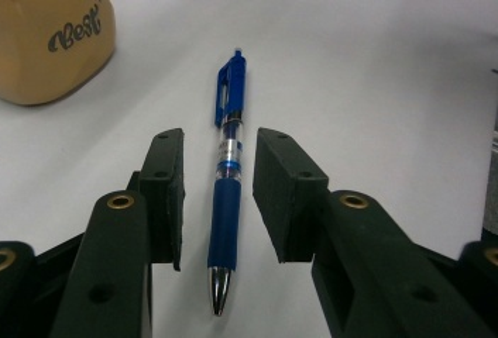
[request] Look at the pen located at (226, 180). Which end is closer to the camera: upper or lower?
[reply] lower
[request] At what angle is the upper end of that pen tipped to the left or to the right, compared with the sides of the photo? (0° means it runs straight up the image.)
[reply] 3° right
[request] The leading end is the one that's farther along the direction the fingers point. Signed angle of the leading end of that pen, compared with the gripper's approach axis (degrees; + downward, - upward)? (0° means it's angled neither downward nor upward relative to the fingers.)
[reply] -40
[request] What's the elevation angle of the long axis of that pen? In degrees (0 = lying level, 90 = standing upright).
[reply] 0°
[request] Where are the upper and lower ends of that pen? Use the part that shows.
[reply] (232, 49) and (219, 315)
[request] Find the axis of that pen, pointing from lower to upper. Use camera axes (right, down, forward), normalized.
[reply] [0.00, -0.84, 0.54]
